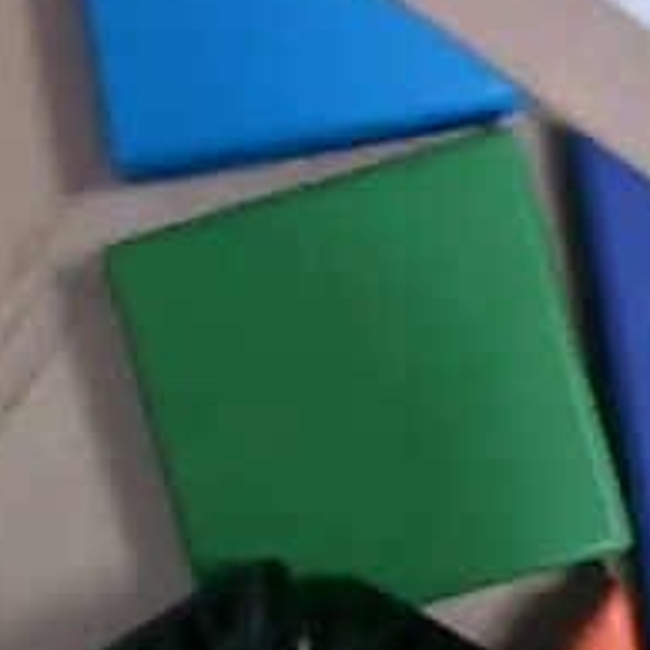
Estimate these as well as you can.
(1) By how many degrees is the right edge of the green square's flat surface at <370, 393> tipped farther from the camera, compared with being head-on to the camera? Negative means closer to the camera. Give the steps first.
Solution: Normal (right, down, forward): x=-0.11, y=-0.04, z=-0.99
Result: -4
